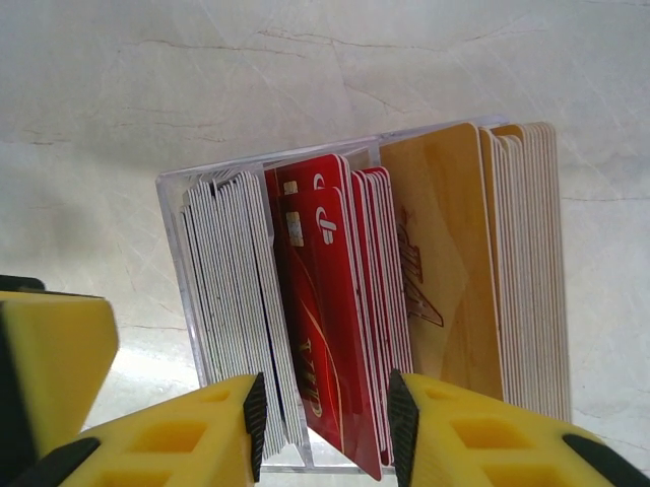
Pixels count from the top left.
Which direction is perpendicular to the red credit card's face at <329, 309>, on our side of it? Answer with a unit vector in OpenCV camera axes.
x=-0.77, y=0.17, z=-0.61
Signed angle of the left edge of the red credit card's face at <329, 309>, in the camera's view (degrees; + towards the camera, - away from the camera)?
-53
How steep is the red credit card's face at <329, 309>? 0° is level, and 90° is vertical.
50°
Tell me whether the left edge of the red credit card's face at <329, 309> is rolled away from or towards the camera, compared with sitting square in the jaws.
Away
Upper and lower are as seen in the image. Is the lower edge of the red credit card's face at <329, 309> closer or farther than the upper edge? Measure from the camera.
Farther
